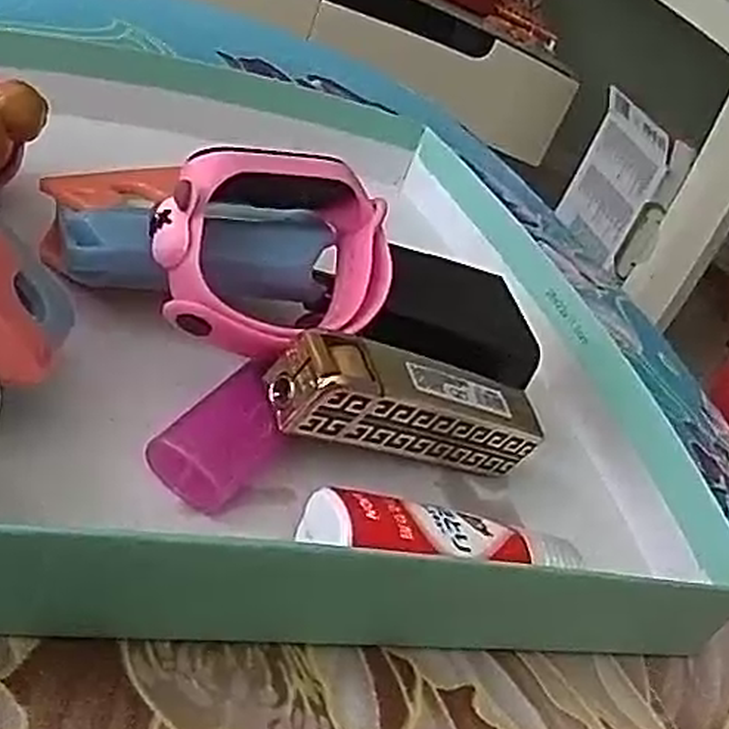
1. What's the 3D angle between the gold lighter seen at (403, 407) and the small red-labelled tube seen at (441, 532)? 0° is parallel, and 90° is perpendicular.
7 deg
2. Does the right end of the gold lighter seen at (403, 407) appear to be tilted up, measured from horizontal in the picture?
No
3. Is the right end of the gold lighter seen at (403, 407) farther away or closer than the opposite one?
Farther away
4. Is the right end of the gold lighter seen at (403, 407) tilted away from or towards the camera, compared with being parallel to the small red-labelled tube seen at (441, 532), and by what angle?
Away by 7 deg
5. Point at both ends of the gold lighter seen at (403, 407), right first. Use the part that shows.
(541, 445) and (263, 376)
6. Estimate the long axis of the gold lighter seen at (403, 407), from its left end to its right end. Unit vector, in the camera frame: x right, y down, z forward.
[0.75, 0.16, 0.64]
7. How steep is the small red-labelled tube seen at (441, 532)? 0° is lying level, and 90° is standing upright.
0 deg
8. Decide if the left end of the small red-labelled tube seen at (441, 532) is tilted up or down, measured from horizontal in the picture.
Up
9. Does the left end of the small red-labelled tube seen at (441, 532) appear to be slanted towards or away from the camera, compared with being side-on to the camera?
Towards
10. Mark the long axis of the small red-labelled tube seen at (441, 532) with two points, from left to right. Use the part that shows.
(299, 509) and (581, 558)
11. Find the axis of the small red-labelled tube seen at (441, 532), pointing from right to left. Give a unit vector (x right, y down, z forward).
[-0.83, -0.15, -0.54]
